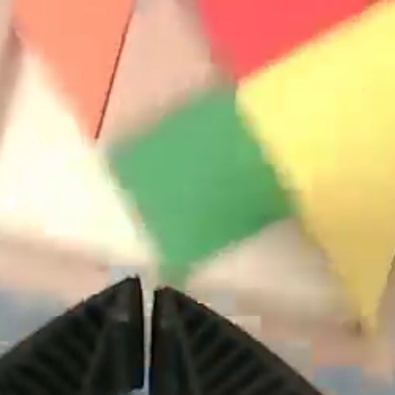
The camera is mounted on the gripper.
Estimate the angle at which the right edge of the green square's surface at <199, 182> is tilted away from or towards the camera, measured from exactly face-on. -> 3 deg away
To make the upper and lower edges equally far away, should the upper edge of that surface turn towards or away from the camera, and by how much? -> turn it 1 deg away from the camera
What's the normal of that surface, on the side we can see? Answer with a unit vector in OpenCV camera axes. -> (0.05, 0.05, -1.00)
